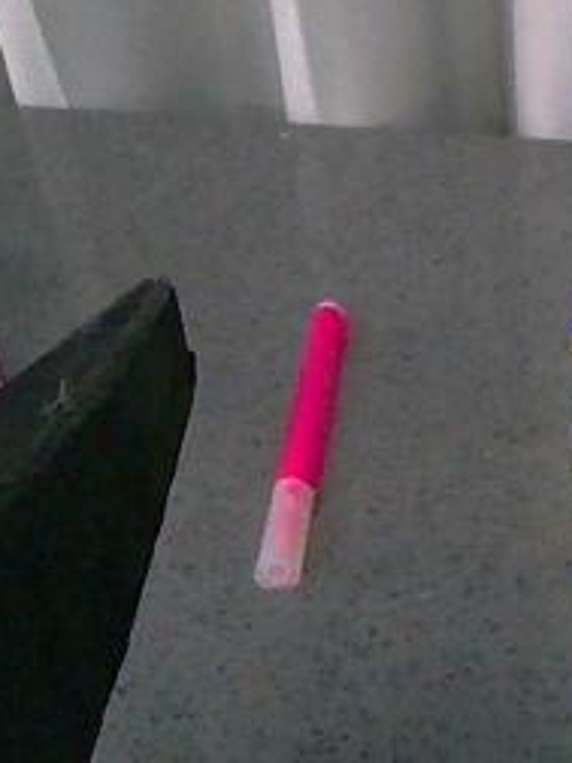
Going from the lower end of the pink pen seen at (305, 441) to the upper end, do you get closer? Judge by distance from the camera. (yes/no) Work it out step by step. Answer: Ends: upper (333, 304); lower (274, 589)
Axis, lower to upper (right, down, forward): [0.16, -0.72, 0.67]
Result: no
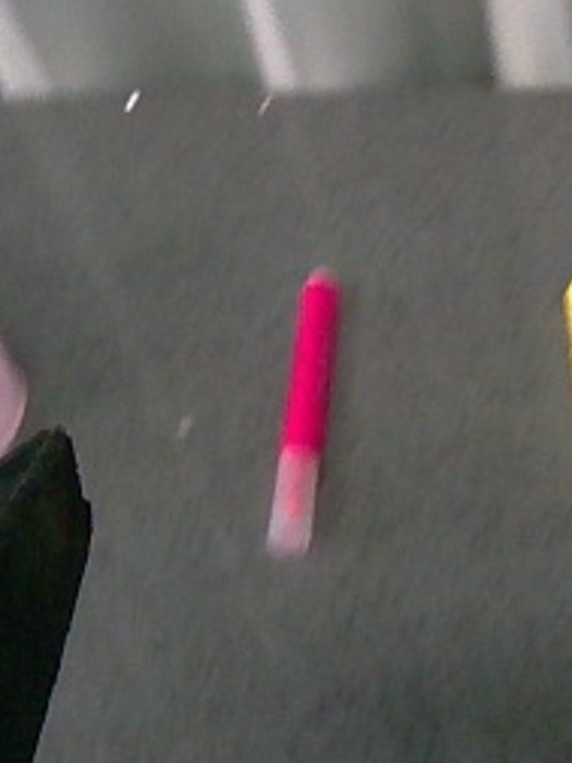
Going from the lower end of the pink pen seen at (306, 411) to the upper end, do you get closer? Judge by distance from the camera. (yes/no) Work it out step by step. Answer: Ends: upper (323, 270); lower (288, 556)
Axis, lower to upper (right, down, forward): [0.10, -0.77, 0.63]
Result: no
